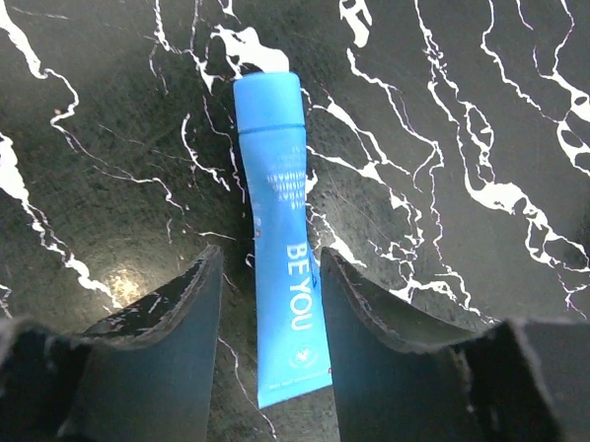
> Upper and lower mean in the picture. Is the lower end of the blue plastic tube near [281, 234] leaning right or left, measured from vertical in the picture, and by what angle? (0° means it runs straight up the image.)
5 deg right
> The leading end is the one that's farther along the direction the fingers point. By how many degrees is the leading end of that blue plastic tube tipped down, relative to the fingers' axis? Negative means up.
-49
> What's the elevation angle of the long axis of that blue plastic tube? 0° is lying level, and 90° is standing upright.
2 deg
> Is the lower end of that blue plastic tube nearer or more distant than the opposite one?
More distant
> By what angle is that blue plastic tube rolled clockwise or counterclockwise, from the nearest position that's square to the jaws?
7 deg counterclockwise
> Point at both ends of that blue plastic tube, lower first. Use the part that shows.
[298, 404] and [266, 72]
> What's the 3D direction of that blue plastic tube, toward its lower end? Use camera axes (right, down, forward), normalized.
[0.09, 0.98, 0.18]
